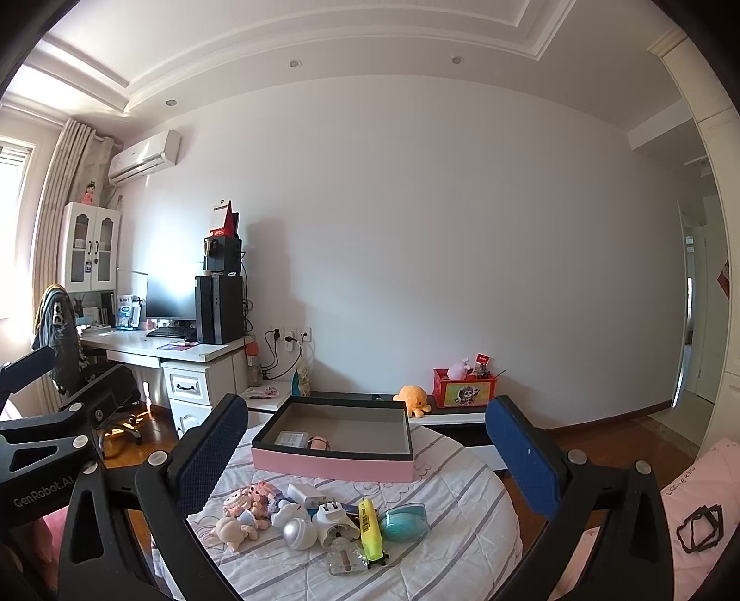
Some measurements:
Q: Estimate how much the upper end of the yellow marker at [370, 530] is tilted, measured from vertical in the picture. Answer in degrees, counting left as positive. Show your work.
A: Ends: upper [365, 497]; lower [375, 561]
Result: 9
